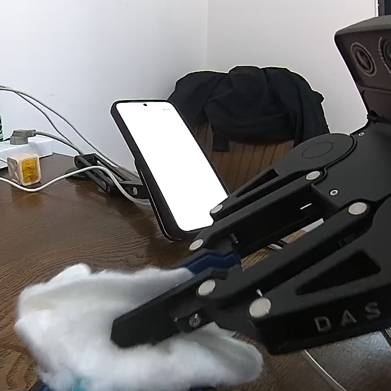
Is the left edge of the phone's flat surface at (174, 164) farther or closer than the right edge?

Closer.

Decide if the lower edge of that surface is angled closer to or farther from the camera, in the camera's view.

Closer.

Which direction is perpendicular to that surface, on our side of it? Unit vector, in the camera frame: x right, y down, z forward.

[0.48, -0.53, -0.70]

